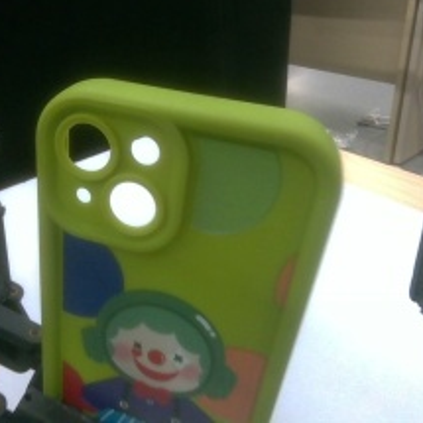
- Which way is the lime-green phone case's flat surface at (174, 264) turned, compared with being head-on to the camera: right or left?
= Left
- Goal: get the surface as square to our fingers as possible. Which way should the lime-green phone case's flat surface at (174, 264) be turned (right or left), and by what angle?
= Turn it right by 15 degrees
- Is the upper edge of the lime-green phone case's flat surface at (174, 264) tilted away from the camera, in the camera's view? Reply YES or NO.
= NO
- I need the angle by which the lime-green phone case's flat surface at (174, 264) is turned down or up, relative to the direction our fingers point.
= Down by 6 degrees
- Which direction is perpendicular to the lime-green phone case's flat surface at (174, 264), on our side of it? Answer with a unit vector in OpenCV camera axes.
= x=-0.16, y=0.44, z=-0.89
